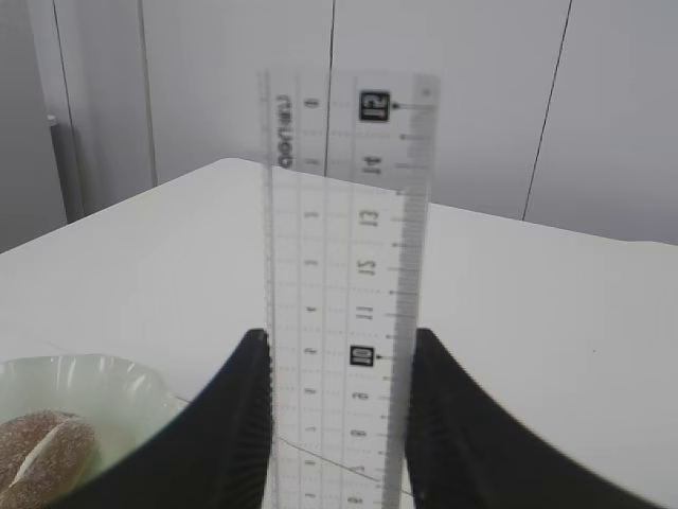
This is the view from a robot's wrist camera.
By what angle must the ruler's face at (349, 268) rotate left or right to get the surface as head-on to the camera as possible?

turn it 5° right

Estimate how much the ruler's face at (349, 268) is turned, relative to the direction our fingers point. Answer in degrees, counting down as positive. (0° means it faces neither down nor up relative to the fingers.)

-2

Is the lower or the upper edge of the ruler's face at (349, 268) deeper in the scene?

lower

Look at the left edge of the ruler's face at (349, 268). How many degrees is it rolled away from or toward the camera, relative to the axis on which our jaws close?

7° away

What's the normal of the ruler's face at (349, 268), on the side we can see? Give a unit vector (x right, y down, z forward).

x=-0.10, y=0.42, z=-0.90

